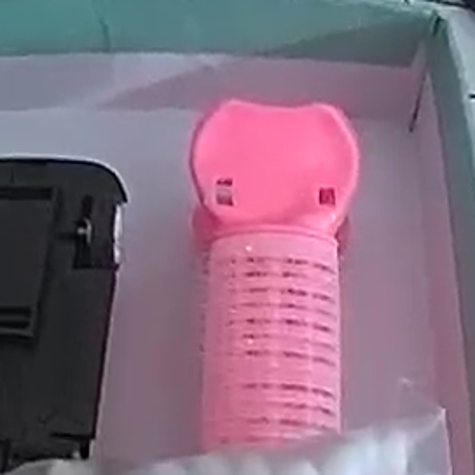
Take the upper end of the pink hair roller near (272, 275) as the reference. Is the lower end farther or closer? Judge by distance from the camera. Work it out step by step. Ends: lower (269, 450); upper (273, 100)
Axis, upper to lower (right, down, forward): x=-0.02, y=0.87, z=-0.50
Result: closer
